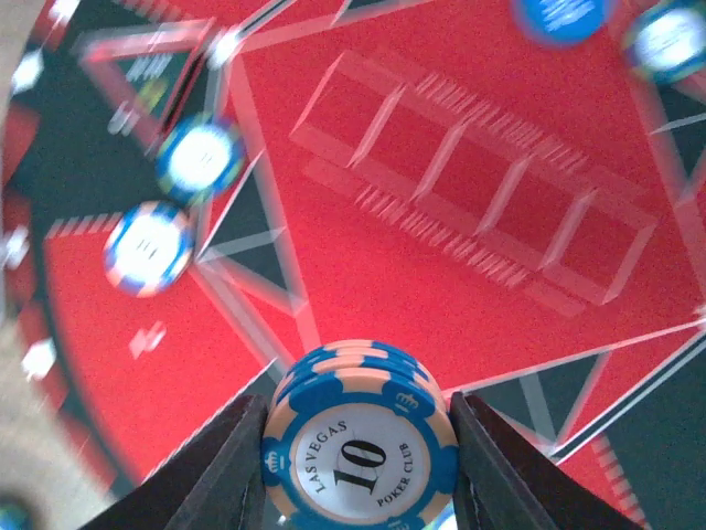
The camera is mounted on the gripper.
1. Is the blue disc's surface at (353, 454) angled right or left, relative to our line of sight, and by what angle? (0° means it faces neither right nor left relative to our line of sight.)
1° left.
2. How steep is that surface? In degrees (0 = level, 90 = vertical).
12°.
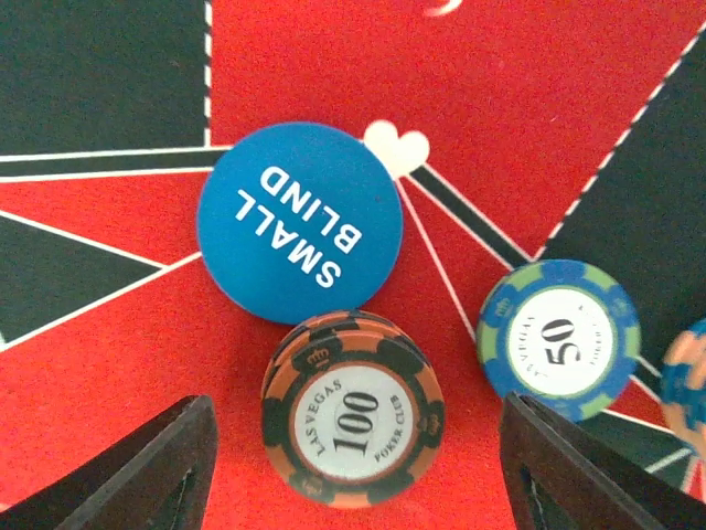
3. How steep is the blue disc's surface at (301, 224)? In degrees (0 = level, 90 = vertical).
0°.
